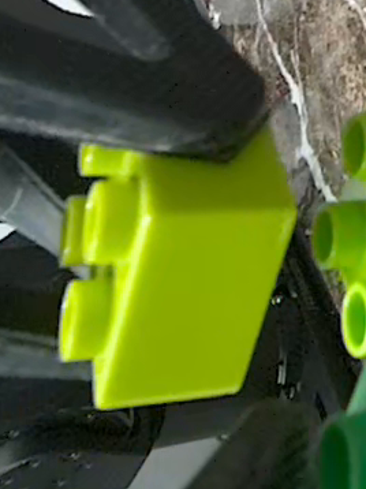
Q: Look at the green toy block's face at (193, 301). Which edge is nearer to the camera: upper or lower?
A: upper
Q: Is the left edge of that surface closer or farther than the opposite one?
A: closer
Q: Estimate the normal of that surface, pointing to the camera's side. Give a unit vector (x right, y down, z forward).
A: (0.11, 0.65, -0.75)
